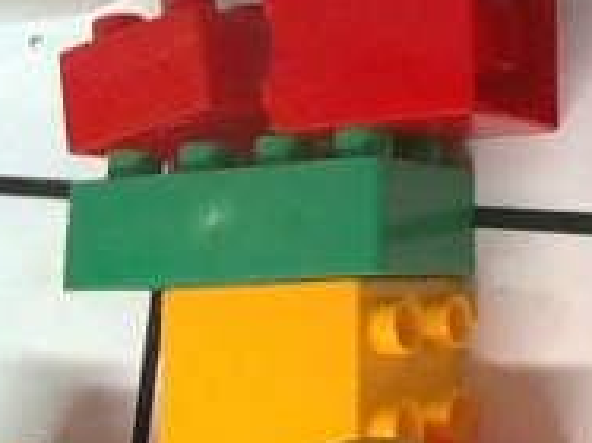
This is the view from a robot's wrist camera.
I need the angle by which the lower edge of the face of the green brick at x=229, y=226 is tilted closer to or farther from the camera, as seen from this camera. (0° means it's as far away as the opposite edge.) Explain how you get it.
Normal (right, down, forward): (-0.60, -0.06, -0.80)
Result: Closer by 4°
